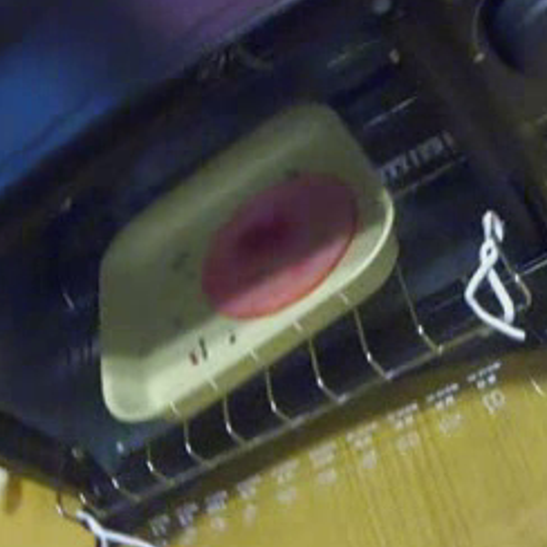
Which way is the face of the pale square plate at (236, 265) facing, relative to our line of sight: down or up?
up
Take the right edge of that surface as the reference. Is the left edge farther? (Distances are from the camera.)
yes
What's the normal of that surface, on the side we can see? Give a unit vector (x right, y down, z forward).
x=-0.60, y=-0.51, z=-0.62
